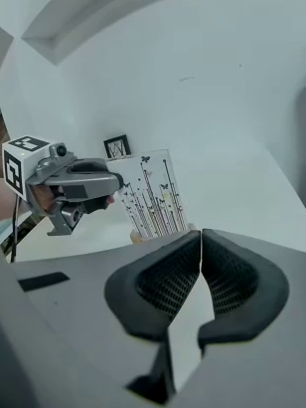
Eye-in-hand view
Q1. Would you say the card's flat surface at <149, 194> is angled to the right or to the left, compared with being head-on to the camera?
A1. left

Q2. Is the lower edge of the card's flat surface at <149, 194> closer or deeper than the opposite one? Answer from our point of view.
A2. deeper

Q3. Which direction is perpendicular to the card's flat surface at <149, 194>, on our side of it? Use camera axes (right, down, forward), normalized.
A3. x=-0.33, y=0.57, z=-0.75

